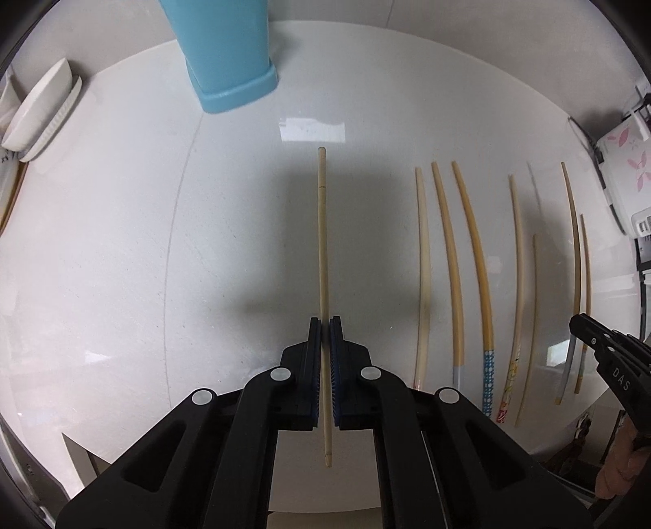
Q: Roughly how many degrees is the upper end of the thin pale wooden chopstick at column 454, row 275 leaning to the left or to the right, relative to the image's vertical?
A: 6 degrees left.
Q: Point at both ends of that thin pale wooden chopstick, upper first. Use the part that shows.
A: column 432, row 162 and column 457, row 390
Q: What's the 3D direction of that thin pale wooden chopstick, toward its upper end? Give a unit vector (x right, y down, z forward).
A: (-0.06, -0.99, 0.16)
